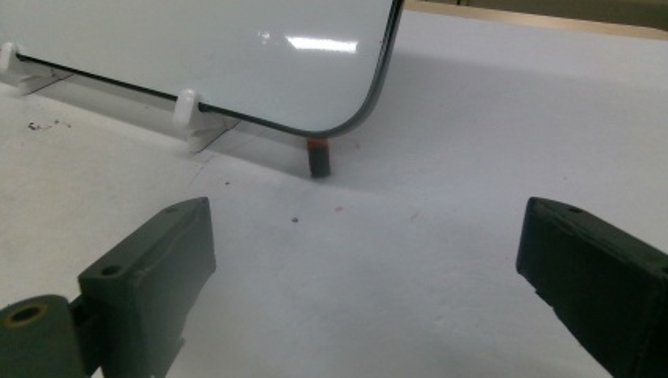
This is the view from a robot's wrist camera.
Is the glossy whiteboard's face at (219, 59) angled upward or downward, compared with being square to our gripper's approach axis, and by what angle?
Up by 15°.
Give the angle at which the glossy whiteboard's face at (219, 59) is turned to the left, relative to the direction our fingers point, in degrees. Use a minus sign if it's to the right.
21
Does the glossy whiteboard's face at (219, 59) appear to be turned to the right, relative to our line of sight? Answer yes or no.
No.
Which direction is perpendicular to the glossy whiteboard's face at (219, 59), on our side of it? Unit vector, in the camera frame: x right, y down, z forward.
(-0.34, 0.05, -0.94)
